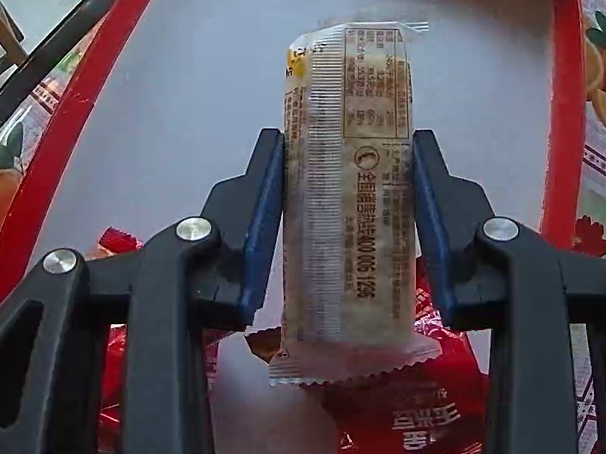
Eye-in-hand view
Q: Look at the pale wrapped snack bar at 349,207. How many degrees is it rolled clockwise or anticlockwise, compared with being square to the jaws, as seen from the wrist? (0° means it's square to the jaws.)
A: Clockwise by 1 degree.
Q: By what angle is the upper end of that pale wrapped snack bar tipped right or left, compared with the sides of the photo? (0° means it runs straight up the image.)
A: Right by 1 degree.
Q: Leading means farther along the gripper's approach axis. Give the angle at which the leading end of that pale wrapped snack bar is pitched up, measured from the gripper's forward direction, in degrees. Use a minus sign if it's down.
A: 49
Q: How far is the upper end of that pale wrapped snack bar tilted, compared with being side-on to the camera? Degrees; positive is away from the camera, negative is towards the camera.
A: 3
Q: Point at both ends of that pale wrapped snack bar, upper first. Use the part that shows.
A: 351,20 and 346,390
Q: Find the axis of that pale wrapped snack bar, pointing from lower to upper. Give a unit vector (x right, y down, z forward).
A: [0.04, -1.00, 0.00]
